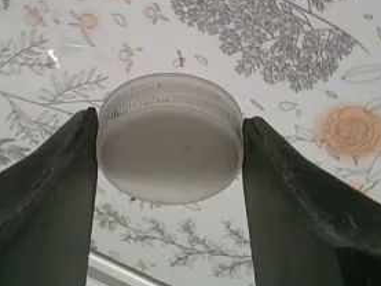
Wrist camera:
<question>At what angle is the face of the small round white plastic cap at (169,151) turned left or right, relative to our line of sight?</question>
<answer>0 deg.</answer>
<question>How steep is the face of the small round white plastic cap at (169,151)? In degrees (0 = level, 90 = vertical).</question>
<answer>21 deg.</answer>
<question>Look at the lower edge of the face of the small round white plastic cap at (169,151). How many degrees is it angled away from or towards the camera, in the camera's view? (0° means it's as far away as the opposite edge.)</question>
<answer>Away from the camera by 39 deg.</answer>
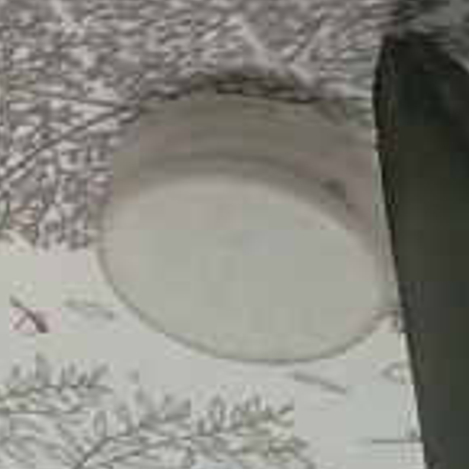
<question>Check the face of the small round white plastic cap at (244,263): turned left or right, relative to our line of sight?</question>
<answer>Left.</answer>
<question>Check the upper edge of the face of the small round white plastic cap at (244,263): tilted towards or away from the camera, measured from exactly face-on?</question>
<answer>Towards the camera.</answer>
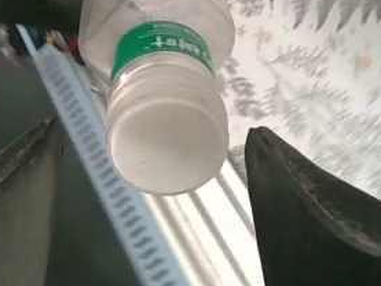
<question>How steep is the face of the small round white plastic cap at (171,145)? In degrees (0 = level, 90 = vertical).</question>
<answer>49 deg.</answer>
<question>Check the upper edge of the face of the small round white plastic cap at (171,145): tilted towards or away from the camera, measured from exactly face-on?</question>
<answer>Towards the camera.</answer>
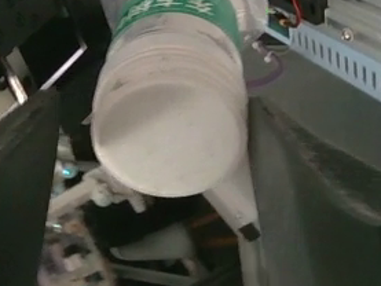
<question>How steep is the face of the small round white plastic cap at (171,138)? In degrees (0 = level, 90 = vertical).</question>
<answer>61 deg.</answer>
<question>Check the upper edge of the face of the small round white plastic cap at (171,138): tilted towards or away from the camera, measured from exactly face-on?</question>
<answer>Towards the camera.</answer>
